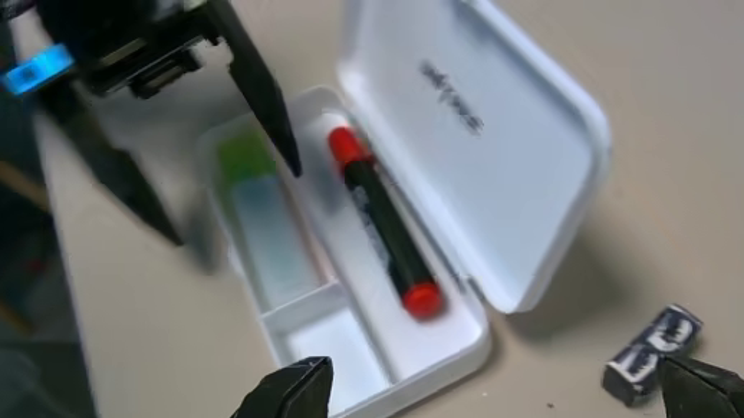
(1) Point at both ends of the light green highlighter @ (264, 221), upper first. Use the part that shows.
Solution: (234, 133) and (293, 303)
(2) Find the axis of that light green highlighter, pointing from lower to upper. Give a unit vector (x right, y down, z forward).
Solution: [-0.32, -0.68, 0.66]
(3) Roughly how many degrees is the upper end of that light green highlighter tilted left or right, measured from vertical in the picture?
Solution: Left by 19 degrees.
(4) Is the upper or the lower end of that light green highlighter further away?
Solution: Upper.
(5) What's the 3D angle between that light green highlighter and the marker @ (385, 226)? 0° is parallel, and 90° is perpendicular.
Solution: 4 degrees.
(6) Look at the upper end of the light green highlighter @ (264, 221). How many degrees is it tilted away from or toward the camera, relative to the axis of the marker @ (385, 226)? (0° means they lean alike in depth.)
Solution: Toward by 4 degrees.
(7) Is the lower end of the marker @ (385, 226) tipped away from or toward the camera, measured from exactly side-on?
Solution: Toward.
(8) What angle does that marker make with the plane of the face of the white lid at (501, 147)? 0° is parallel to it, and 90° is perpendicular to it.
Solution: 0 degrees.
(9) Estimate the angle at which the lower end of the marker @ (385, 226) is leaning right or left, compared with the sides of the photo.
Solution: Right by 26 degrees.
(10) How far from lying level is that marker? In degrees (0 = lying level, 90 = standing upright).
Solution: 0 degrees.
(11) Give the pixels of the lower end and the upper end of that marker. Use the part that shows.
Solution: (430, 317) and (337, 128)
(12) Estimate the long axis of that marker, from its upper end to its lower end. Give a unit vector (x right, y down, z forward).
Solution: [0.31, 0.64, -0.70]
